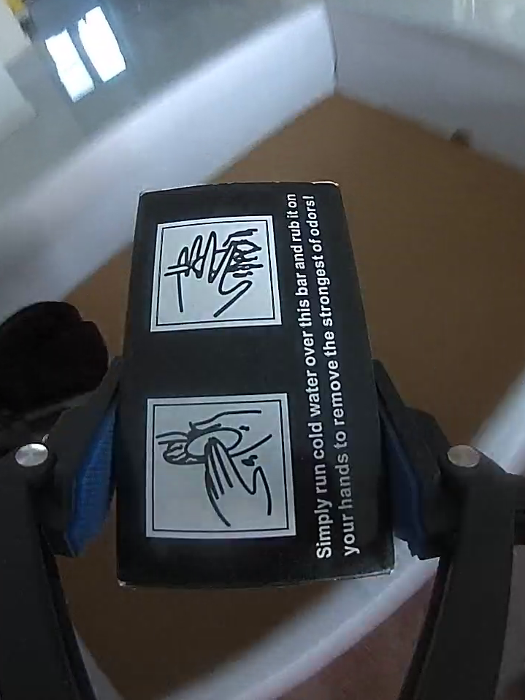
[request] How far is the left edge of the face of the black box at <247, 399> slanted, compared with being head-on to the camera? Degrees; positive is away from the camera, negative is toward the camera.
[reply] 2
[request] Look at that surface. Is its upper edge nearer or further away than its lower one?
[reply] further away
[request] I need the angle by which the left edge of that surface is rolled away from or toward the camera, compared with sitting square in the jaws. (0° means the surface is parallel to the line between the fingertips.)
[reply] away from the camera by 3°
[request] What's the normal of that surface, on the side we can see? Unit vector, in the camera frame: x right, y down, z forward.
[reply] (-0.01, -0.34, -0.94)
